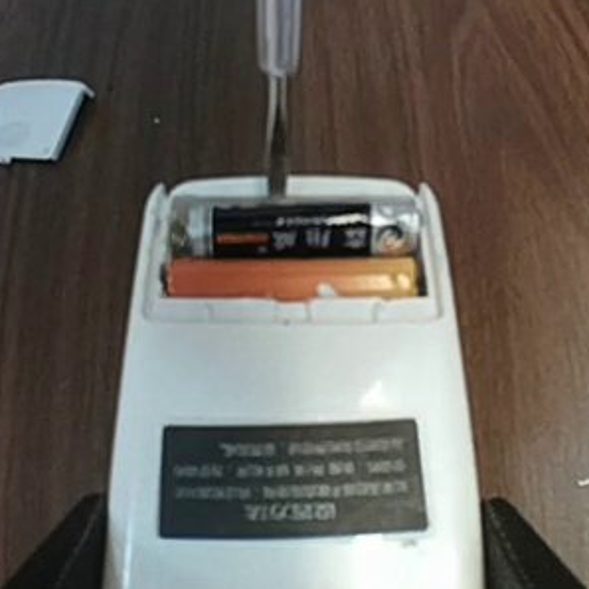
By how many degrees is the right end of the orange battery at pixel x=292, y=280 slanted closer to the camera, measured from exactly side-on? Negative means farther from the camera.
-2
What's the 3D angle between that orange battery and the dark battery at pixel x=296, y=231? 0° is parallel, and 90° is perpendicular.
3 degrees.
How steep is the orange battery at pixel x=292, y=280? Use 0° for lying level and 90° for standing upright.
18 degrees.
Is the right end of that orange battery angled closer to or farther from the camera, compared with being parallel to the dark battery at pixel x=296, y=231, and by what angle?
3 degrees farther.
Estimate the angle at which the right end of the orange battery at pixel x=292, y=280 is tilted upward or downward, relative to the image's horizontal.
0 degrees.
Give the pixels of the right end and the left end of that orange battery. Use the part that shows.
x=418, y=278 and x=167, y=279
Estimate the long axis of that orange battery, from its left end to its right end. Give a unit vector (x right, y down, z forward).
[1.00, 0.00, 0.04]
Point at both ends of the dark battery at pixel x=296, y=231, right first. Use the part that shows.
x=422, y=229 and x=170, y=231
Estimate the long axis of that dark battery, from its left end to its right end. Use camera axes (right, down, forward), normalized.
[1.00, 0.00, -0.02]
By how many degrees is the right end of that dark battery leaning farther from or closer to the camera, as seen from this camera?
1 degree closer.
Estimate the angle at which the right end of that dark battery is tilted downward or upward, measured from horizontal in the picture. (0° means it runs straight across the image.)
0 degrees.
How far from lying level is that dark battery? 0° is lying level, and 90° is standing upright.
15 degrees.
